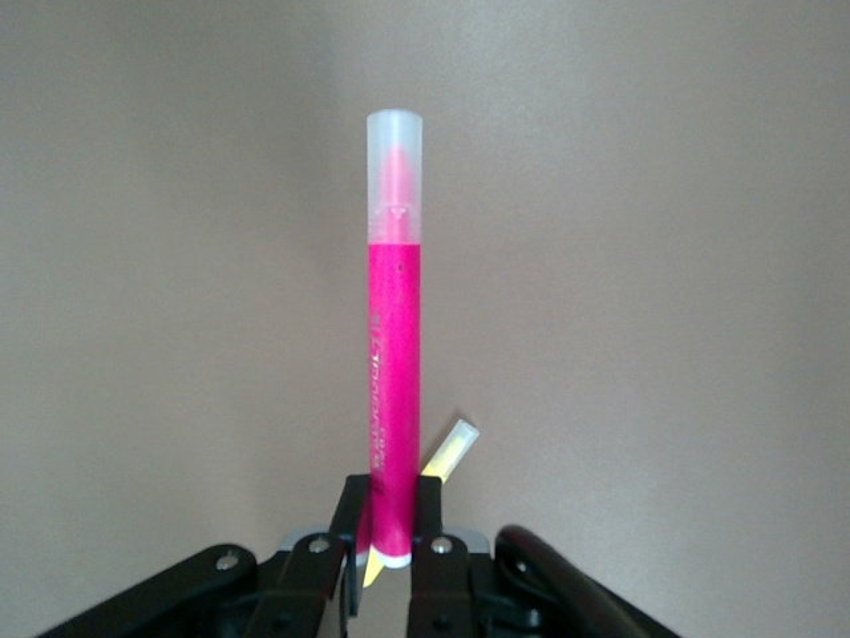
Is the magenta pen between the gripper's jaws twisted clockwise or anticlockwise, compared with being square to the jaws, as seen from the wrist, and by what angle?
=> clockwise by 1 degree
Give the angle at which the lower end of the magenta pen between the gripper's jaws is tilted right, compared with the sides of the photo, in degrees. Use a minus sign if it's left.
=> 0
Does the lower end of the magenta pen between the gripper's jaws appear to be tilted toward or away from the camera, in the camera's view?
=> away
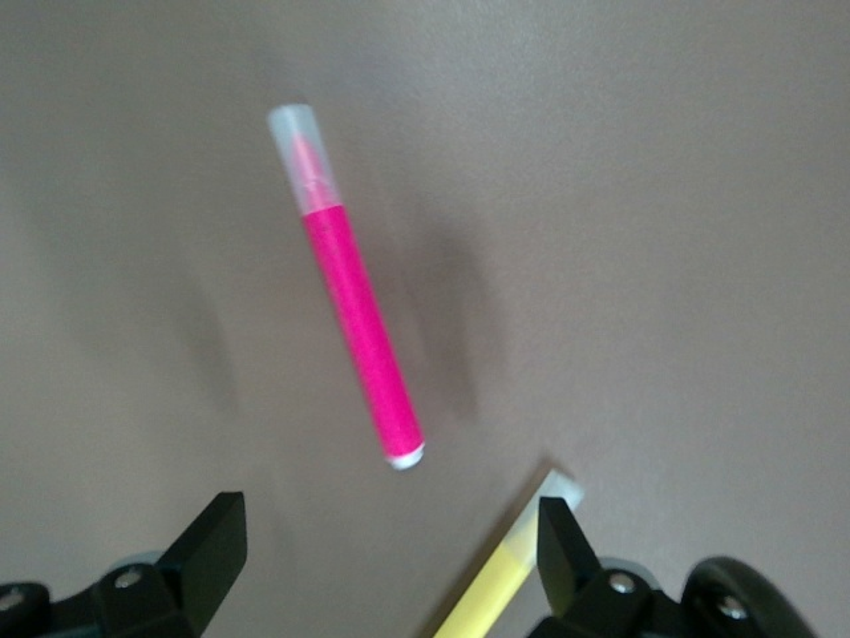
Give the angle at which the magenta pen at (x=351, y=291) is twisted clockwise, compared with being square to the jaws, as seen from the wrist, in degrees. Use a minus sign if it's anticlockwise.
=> -19
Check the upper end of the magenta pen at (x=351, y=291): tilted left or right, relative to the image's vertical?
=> left
